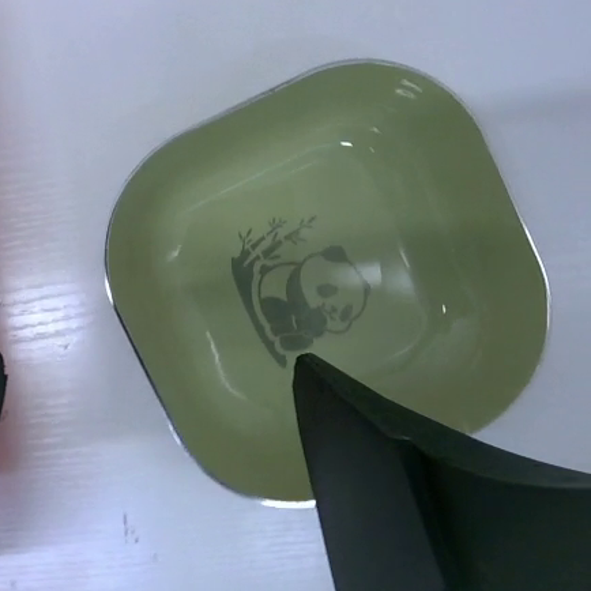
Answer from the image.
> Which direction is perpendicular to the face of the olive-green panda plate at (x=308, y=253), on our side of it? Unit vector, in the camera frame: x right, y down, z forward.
[0.22, 0.06, -0.97]
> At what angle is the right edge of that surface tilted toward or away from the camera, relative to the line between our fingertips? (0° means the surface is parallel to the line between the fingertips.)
0°
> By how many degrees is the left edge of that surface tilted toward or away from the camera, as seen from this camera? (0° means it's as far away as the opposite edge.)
14° toward the camera
